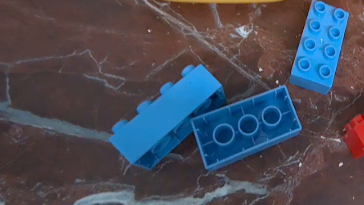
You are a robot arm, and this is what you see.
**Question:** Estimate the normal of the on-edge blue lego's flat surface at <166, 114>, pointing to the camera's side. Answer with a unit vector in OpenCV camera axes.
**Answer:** x=-0.22, y=-0.29, z=-0.93

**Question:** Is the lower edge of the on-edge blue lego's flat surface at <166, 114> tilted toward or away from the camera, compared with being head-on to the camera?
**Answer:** Toward the camera.

